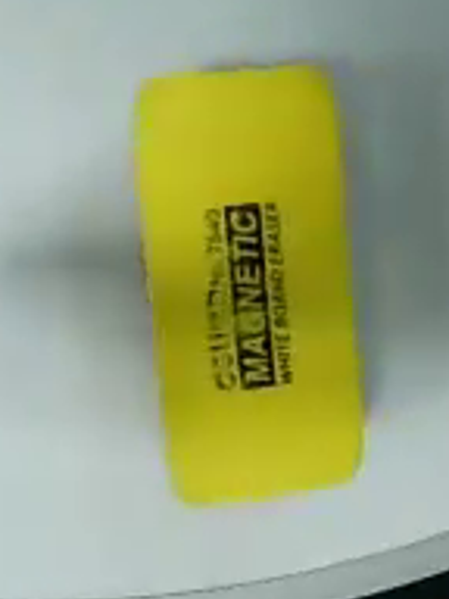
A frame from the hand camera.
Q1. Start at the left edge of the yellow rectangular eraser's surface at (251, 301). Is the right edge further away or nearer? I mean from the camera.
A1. further away

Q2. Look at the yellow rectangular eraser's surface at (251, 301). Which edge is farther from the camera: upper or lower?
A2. the lower edge

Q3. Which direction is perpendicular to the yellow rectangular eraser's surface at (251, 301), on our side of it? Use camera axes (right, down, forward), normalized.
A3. (0.11, 0.15, -0.98)

